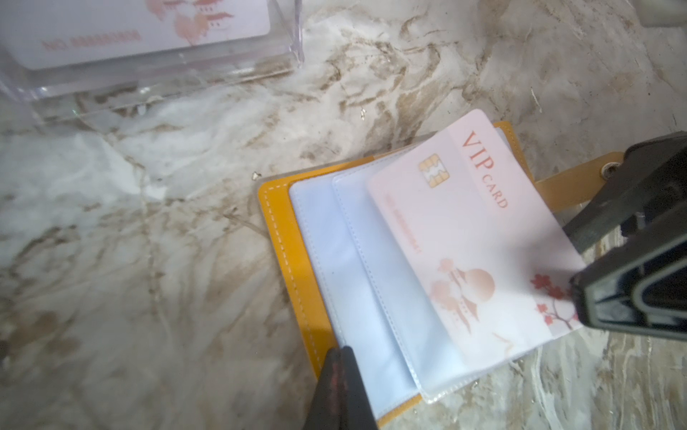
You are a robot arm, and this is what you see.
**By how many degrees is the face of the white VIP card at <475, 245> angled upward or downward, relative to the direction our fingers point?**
upward by 32 degrees

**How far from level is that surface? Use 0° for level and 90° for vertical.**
29 degrees

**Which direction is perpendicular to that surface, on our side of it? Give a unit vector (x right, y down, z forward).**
(-0.16, -0.13, -0.98)

